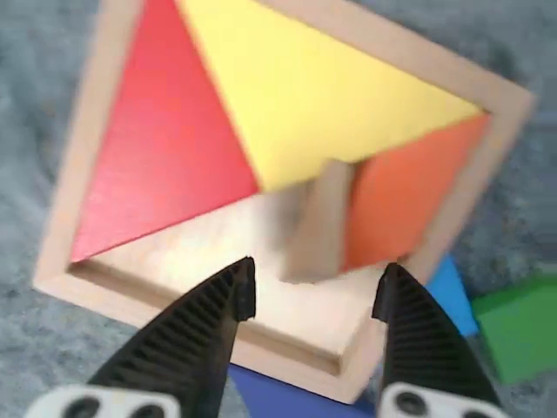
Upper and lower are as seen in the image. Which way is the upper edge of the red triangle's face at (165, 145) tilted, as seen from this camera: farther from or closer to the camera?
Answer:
Closer
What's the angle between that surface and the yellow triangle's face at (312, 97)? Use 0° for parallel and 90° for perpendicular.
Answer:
1 degree
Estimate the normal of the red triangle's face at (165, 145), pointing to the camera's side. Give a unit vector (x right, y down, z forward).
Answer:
[-0.02, 0.30, -0.95]
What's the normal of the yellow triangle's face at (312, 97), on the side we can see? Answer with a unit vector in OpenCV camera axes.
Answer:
[-0.01, 0.32, -0.95]
